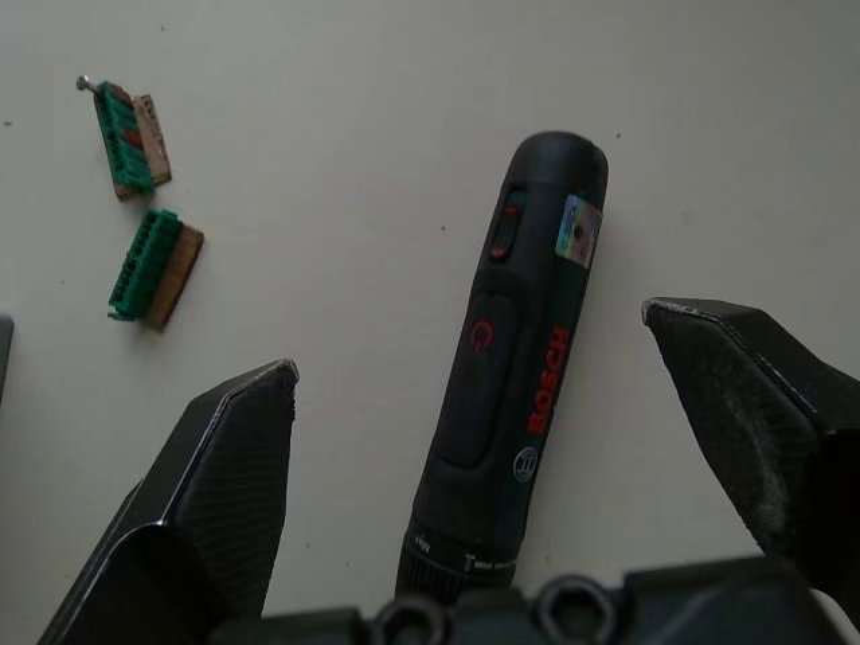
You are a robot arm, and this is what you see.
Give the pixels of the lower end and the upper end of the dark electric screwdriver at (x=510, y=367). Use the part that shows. (x=445, y=609) and (x=572, y=135)
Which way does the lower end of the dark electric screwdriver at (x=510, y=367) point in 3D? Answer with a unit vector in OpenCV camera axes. [-0.26, 0.96, -0.02]
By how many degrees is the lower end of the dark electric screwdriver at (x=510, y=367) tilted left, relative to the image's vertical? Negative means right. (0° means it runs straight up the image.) 15
